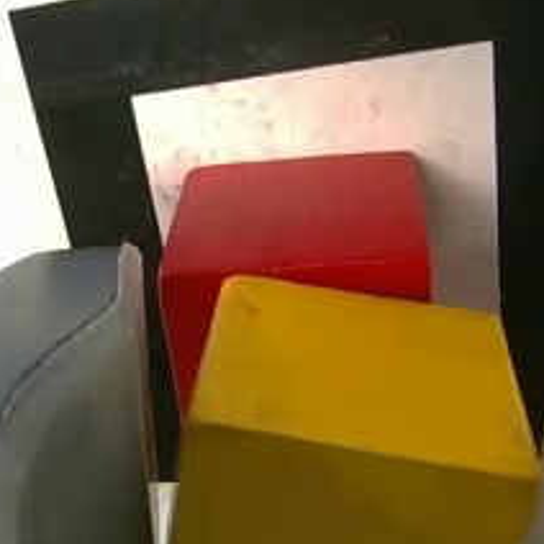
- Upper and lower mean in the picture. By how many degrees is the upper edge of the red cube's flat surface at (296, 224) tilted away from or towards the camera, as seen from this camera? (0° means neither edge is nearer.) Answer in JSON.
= {"direction": "away", "degrees": 63}
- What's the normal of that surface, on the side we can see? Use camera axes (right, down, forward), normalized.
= (-0.07, -0.87, -0.49)
